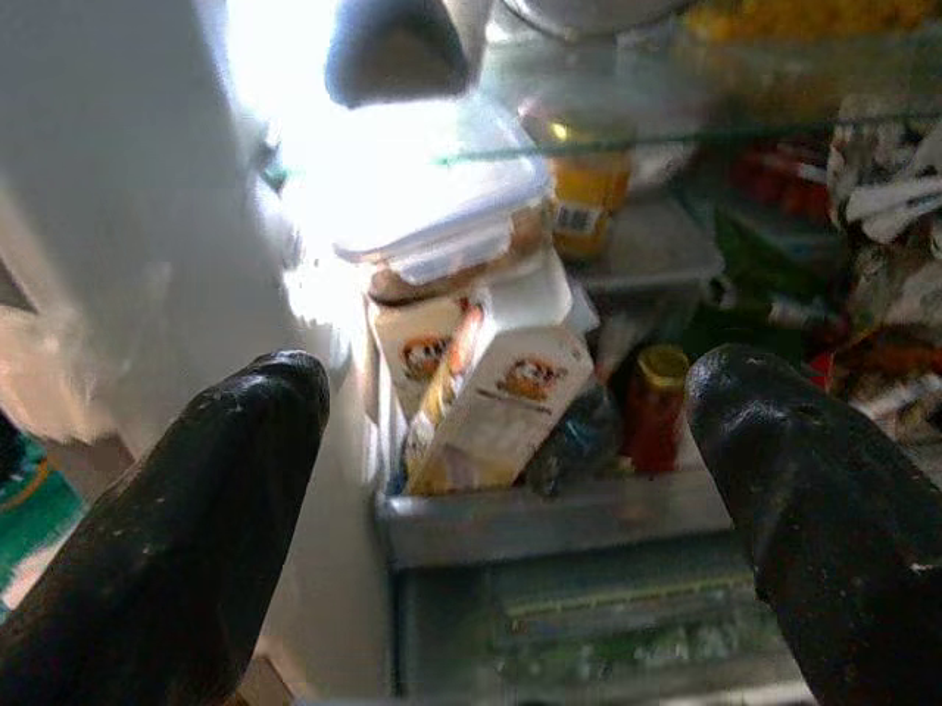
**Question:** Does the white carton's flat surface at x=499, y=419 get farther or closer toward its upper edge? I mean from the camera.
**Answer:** closer

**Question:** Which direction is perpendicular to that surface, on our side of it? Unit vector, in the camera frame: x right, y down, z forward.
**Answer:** [-0.01, 0.63, -0.78]

